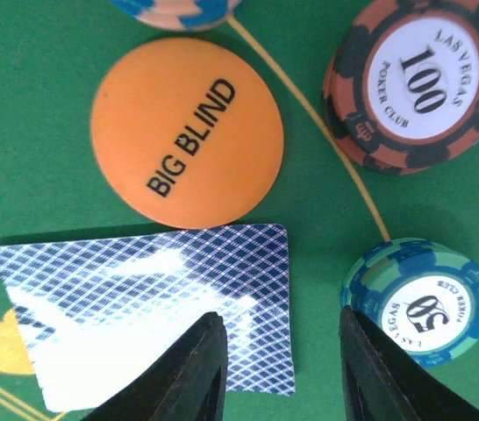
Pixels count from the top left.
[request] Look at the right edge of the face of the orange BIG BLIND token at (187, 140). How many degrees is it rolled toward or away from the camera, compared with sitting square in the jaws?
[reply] Away by 3 deg
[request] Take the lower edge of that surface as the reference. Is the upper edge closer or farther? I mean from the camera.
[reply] Closer
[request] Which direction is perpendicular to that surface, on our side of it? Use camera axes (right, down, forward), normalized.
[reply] [-0.06, 0.33, -0.94]
